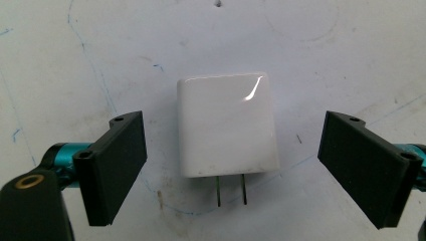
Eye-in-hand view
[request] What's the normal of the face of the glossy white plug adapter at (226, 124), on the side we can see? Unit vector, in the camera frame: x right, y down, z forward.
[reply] (-0.01, -0.19, -0.98)
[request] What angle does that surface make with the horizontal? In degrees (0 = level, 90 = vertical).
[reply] 0 degrees
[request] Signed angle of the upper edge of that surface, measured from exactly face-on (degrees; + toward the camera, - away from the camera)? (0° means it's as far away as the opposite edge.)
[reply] -10
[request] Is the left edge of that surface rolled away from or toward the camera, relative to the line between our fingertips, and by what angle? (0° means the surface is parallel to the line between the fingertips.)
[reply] 0 degrees
